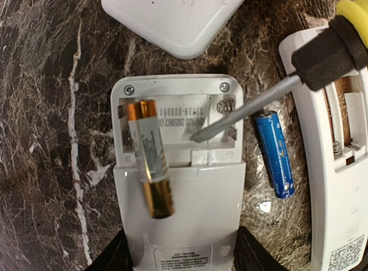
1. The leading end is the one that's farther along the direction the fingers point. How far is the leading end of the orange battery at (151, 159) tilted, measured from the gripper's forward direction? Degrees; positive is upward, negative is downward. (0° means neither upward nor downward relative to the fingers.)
72
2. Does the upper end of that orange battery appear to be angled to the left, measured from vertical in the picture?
yes
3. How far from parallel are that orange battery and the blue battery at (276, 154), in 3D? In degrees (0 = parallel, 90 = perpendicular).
11°
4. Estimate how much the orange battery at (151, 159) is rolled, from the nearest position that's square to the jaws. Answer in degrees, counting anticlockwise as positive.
9
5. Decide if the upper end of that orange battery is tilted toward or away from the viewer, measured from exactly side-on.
toward
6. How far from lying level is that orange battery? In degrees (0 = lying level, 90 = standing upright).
5°
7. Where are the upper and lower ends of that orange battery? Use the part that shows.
(140, 101) and (164, 218)
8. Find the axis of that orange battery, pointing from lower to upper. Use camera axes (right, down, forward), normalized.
[-0.17, -0.98, -0.12]
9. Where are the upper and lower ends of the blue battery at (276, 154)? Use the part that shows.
(265, 112) and (285, 198)
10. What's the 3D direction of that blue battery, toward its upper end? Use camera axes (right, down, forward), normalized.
[-0.35, -0.93, -0.15]
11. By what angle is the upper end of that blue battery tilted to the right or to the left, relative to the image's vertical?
left by 13°
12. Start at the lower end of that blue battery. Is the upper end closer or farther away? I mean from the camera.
closer
